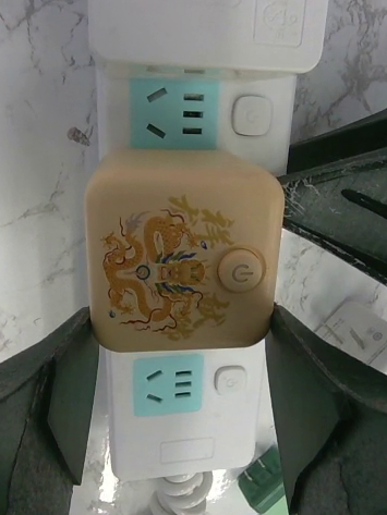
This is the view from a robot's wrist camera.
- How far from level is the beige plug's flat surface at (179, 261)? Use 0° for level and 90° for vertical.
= 15°
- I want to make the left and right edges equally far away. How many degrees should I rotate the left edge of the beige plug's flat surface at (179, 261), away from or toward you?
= turn it 6° away from me
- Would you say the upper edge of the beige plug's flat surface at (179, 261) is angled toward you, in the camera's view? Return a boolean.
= true
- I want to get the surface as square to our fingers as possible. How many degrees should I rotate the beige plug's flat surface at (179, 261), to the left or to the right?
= turn it 8° left
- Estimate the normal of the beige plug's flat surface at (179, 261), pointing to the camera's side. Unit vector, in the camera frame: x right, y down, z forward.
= x=0.13, y=0.31, z=-0.94
